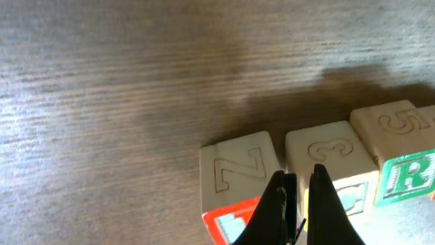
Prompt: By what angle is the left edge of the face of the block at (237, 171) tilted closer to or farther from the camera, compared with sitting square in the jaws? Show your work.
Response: Normal (right, down, forward): x=-0.24, y=-0.66, z=-0.71
Line between the fingertips: x=0.97, y=0.03, z=-0.24
Result: 4° farther.

